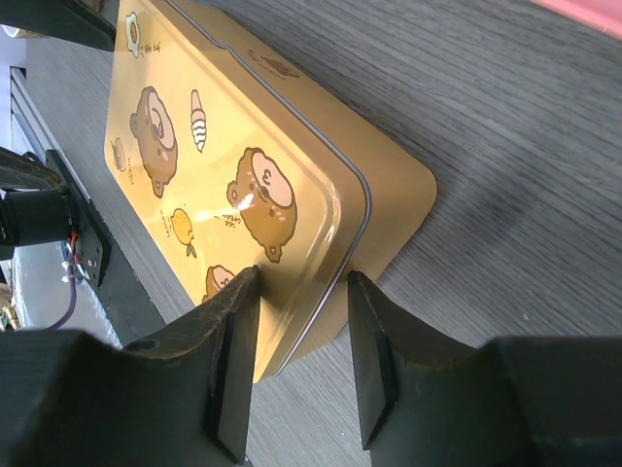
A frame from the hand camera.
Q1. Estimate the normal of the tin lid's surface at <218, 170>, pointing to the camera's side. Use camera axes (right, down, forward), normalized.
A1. x=-0.71, y=0.15, z=-0.68

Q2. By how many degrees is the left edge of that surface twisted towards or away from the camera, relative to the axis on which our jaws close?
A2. 45 deg away from the camera.

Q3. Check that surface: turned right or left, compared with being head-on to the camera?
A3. Left.

